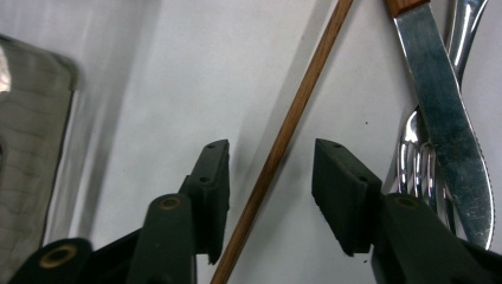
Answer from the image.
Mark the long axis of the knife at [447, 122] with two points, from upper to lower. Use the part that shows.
[411, 9] and [489, 247]
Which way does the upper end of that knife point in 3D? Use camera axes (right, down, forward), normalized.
(-0.32, -0.95, -0.02)
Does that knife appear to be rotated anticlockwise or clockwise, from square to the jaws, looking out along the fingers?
Anticlockwise
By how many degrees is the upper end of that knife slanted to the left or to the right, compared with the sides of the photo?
To the left by 18 degrees
